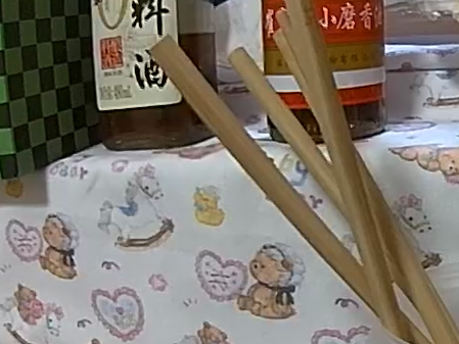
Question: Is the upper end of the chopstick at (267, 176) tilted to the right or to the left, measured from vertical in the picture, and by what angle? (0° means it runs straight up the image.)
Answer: 40 degrees to the left

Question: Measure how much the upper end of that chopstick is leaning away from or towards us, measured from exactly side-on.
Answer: 16 degrees towards us

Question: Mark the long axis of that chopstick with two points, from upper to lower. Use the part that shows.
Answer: (158, 40) and (383, 308)

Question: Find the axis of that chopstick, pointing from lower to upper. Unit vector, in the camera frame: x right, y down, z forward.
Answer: (-0.65, -0.74, -0.20)

